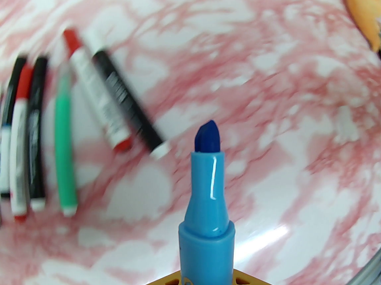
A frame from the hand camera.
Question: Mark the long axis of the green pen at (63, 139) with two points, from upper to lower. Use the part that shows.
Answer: (66, 62) and (71, 216)

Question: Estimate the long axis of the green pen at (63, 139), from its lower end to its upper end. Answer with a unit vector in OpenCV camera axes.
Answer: (-0.16, -0.97, 0.17)

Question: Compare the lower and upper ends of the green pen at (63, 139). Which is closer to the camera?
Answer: the lower end

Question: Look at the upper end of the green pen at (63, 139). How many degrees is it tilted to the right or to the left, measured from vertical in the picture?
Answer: 2 degrees to the left

